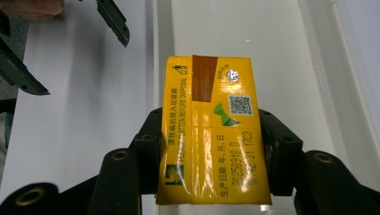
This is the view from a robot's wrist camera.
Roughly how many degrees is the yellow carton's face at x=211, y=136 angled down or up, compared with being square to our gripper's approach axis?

Up by 38 deg

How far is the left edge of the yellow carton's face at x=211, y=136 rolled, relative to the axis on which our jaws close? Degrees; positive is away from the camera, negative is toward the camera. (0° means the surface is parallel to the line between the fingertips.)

1

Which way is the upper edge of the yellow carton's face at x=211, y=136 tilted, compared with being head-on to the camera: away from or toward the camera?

Away

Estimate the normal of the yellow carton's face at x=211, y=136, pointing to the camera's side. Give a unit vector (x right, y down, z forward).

(0.00, -0.34, -0.94)

